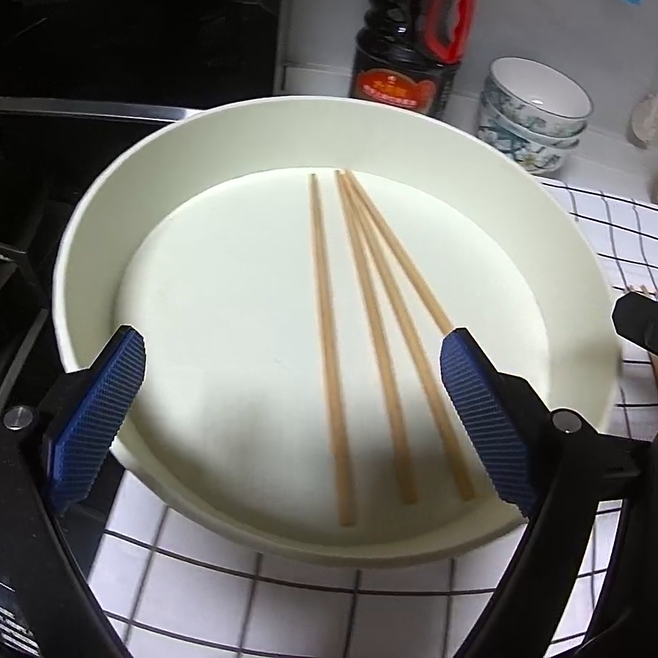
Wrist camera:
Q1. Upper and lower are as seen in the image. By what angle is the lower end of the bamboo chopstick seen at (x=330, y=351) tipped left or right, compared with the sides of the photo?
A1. 6 deg right

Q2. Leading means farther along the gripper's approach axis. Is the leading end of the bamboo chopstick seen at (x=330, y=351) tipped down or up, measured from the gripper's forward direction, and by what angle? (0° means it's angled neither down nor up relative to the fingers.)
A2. 28 deg up

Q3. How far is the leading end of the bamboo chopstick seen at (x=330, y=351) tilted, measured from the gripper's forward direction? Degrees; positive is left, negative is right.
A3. 2

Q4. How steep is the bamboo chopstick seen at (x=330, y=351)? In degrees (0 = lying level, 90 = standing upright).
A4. 0 deg

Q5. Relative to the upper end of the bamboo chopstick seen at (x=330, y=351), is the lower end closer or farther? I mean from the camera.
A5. Closer

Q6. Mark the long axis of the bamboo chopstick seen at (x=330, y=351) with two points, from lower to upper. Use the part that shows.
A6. (x=346, y=526) and (x=311, y=174)

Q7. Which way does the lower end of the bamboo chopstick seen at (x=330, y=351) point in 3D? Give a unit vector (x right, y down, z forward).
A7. (0.09, 0.85, -0.53)

